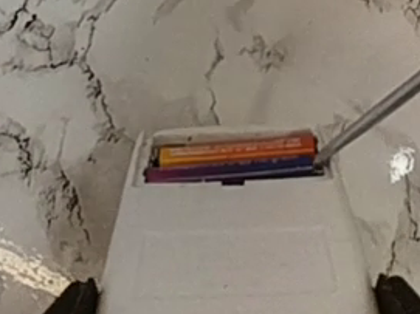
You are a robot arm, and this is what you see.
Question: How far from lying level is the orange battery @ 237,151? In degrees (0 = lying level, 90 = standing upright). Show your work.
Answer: Ends: right 315,143; left 158,157
Axis, left to right (right, down, forward): (0.99, -0.08, -0.07)
Up: (0.12, -0.39, -0.91)
Result: 12°.

